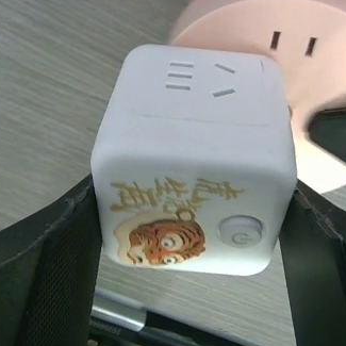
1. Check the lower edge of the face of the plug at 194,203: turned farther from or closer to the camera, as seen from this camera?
Farther.
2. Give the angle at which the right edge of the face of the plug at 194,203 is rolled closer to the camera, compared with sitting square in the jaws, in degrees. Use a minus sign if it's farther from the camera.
2
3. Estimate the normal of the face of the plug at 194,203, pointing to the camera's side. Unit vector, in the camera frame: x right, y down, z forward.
x=-0.09, y=0.63, z=-0.77
